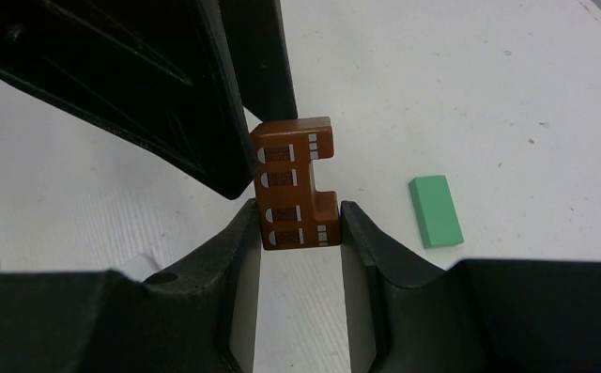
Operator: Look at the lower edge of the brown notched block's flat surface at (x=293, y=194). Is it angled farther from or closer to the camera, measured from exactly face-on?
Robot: Farther.
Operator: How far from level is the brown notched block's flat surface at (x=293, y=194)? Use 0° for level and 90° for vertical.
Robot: 38°.
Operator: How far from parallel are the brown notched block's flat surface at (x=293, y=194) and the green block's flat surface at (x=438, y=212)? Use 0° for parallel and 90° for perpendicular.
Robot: 37°.
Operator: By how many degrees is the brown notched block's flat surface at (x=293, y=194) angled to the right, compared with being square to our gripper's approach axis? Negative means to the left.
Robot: 0
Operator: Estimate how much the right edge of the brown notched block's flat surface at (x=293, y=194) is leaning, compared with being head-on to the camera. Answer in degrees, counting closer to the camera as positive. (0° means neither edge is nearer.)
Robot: 2
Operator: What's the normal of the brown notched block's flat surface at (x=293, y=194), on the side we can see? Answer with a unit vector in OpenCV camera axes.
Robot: (-0.02, 0.31, -0.95)
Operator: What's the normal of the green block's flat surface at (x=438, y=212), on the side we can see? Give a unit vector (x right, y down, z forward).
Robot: (0.04, -0.31, -0.95)
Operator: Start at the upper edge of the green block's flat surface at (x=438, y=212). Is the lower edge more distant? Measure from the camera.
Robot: No.
